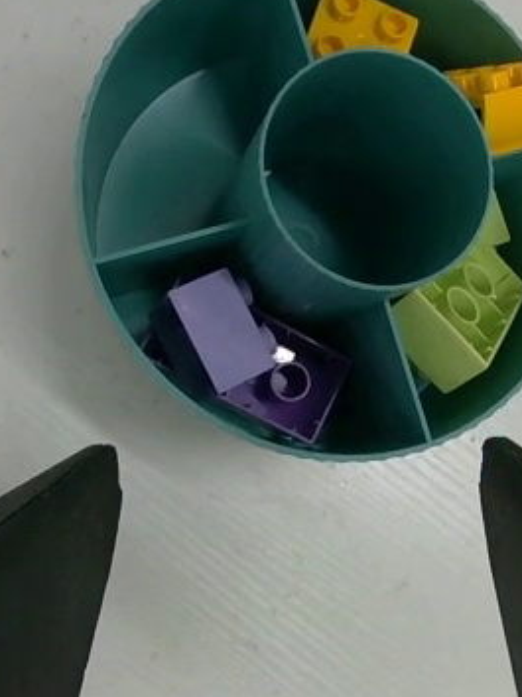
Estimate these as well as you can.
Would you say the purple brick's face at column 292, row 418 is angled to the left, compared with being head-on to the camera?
no

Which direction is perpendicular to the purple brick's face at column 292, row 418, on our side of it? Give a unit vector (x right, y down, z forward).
(0.18, -0.16, -0.97)

